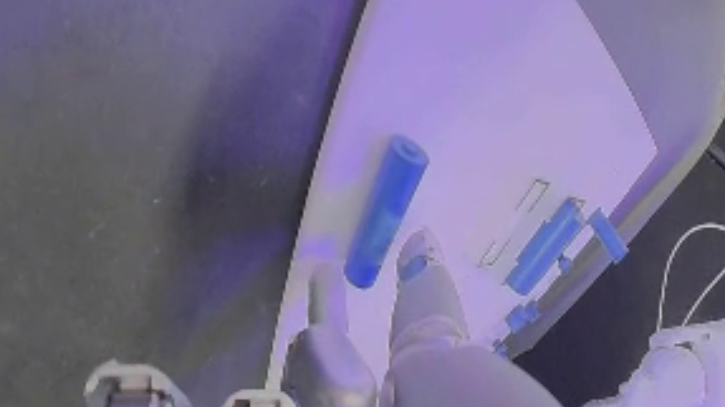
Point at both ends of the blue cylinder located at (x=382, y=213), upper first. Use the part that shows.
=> (x=414, y=142) and (x=352, y=284)
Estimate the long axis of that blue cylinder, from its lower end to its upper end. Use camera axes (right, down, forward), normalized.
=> (0.37, -0.77, -0.52)
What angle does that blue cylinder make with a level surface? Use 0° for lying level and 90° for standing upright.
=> 0 degrees.
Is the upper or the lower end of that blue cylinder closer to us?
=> Upper.
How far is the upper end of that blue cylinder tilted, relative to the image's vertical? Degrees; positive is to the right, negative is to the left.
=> 23
